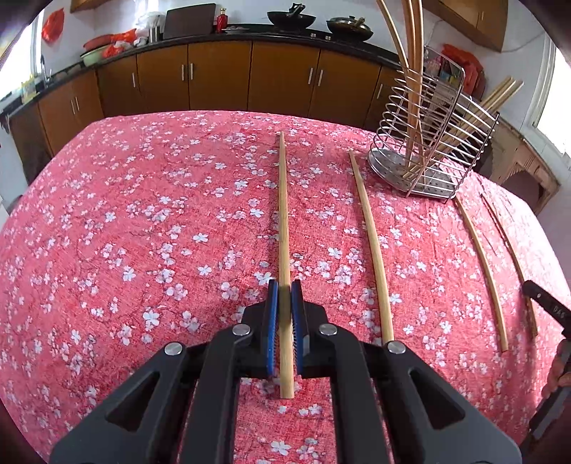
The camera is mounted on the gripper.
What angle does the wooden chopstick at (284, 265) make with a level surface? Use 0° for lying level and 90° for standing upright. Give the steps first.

Ends: upper (282, 131); lower (287, 398)
Axis, lower to upper (right, down, forward): (-0.02, -0.77, 0.63)
Up: (0.14, -0.62, -0.77)
Result: 0 degrees

